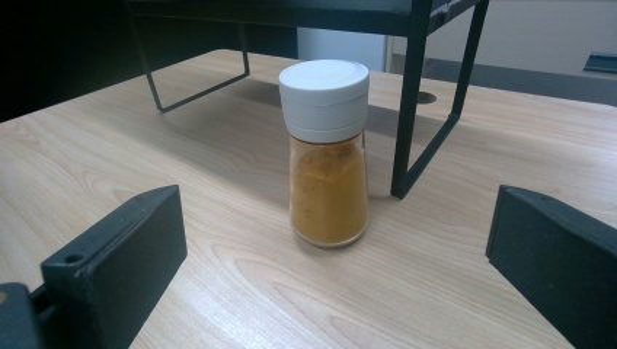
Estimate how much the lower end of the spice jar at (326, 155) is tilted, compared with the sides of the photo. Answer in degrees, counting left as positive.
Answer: -2
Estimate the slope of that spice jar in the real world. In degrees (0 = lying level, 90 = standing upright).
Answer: 89°
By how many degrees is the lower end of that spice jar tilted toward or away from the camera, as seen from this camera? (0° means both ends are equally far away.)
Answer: away by 36°
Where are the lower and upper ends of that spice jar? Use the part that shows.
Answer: (330, 248) and (322, 59)
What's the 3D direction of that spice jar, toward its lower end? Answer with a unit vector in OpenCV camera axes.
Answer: x=0.07, y=0.81, z=0.59
